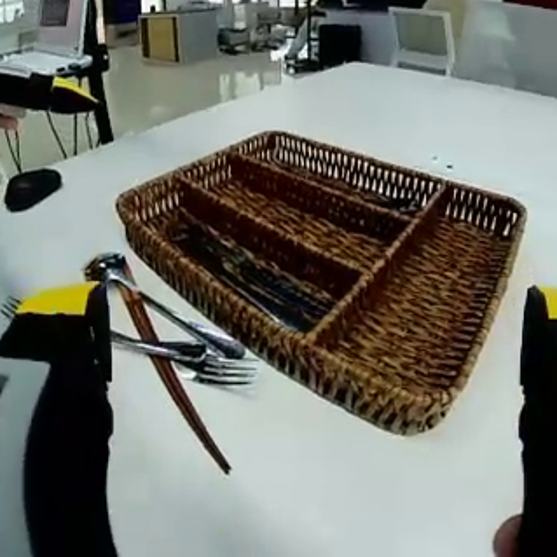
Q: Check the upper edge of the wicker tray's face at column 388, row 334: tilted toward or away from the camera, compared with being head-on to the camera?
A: Away from the camera.
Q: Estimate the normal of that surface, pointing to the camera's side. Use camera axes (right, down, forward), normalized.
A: x=-0.05, y=-0.70, z=-0.72
